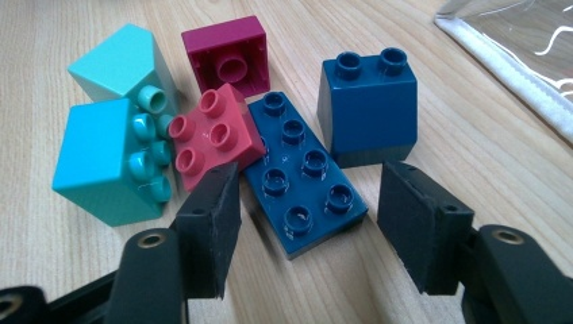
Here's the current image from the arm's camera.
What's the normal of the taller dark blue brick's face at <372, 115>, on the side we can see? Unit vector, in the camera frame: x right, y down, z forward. x=0.05, y=0.27, z=-0.96
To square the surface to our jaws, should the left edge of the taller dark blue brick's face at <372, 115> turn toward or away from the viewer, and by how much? Turn it 3° away from the viewer
